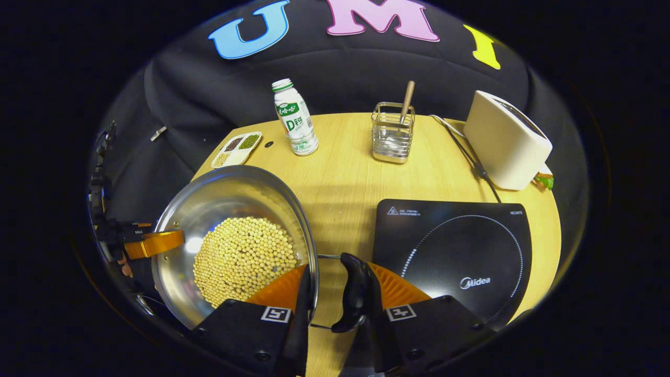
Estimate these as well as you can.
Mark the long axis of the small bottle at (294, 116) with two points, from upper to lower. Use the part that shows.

(280, 79) and (309, 154)

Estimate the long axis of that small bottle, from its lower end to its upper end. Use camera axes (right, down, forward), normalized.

(-0.17, -0.62, -0.76)

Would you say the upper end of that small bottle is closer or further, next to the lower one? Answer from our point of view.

closer

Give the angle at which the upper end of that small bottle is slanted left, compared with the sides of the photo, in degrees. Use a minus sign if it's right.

21

